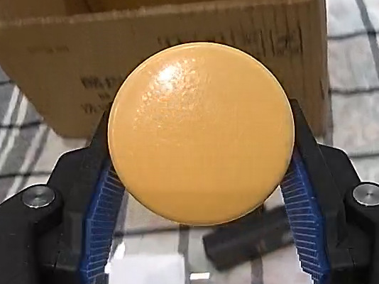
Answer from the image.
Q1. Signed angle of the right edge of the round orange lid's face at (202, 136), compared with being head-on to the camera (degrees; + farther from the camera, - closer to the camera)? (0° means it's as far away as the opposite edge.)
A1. -4

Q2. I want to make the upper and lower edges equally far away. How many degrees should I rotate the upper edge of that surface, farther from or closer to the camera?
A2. turn it 2 deg closer to the camera

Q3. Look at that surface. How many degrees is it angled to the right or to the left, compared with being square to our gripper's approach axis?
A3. 5 deg to the left

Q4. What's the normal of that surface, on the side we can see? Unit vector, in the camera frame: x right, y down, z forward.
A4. (-0.10, -0.02, -0.99)

